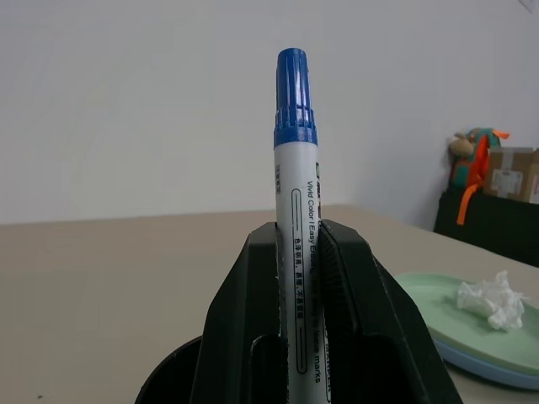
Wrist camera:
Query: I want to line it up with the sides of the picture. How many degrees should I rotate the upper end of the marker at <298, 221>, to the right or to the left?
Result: Turn it 2° right
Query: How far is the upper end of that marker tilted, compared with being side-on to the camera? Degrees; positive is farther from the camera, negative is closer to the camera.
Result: 11
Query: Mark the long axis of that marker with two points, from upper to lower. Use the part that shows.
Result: <291, 48> and <305, 403>
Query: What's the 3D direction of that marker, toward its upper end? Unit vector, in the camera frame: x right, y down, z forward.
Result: x=-0.02, y=-0.98, z=0.21
